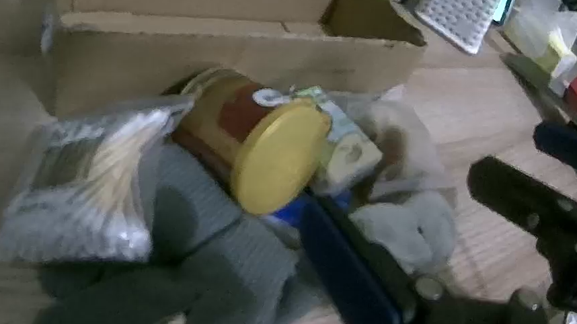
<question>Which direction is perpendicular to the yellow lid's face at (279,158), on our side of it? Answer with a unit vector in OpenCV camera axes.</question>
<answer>[0.71, 0.45, -0.55]</answer>
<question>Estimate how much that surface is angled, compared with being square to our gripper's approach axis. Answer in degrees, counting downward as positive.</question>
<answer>5</answer>
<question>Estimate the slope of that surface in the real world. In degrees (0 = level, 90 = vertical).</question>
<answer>67 degrees</answer>
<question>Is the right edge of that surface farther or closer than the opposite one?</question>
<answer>farther</answer>
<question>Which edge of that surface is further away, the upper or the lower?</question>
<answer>lower</answer>
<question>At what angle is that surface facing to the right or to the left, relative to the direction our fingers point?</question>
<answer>25 degrees right</answer>
